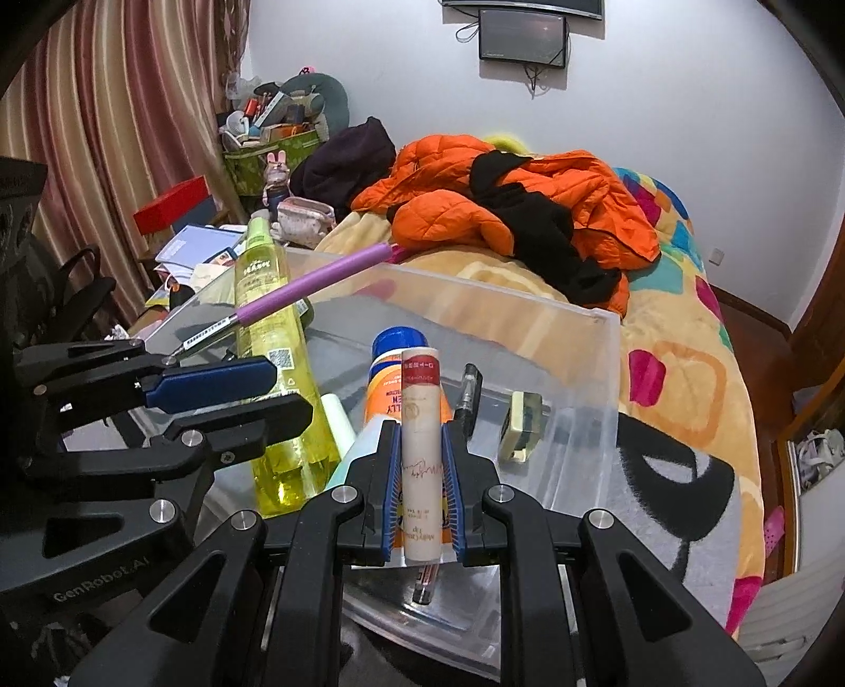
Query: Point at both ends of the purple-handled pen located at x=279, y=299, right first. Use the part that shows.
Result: x=392, y=248 and x=173, y=358
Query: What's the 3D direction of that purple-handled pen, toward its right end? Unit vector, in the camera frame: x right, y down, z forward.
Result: (0.81, -0.45, 0.38)
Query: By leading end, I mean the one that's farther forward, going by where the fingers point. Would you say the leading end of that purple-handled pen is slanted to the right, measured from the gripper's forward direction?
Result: Yep.
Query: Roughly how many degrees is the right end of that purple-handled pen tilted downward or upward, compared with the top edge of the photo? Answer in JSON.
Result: {"direction": "up", "degrees": 27}
